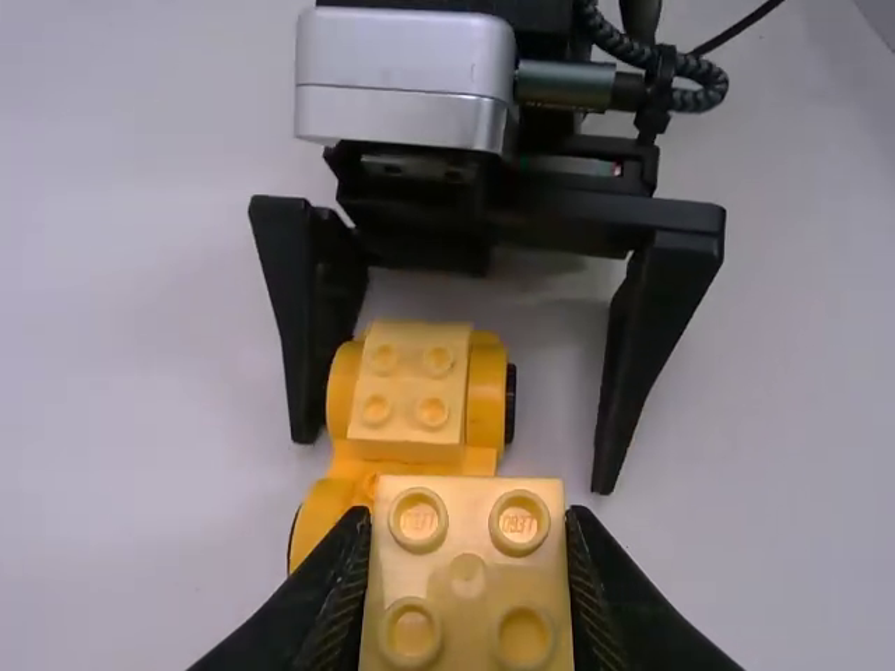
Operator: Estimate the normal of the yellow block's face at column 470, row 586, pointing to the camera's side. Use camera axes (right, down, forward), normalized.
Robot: [-0.03, -0.49, -0.87]
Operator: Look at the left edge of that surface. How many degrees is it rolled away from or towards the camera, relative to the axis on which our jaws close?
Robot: 0°
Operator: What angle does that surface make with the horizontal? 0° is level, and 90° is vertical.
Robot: 4°
